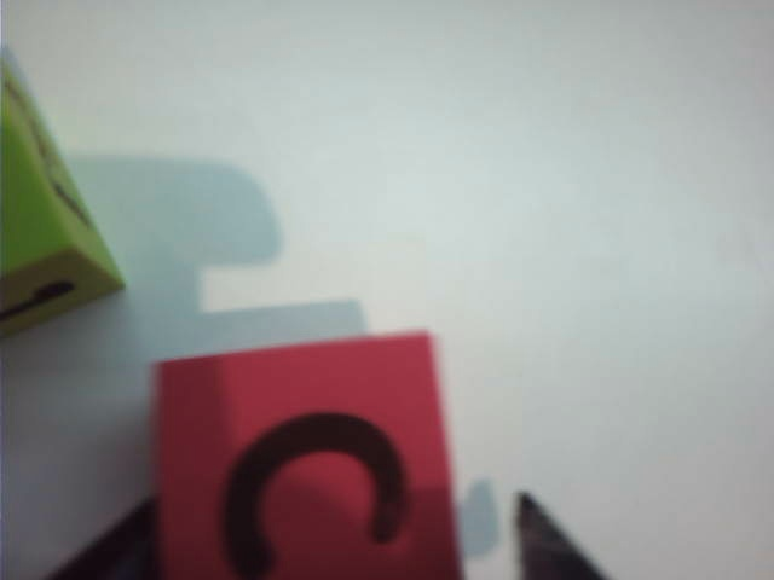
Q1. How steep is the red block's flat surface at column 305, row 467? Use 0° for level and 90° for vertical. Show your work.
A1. Normal (right, down, forward): [0.12, -0.26, -0.96]
Up: [0.28, -0.12, -0.95]
Result: 12 degrees

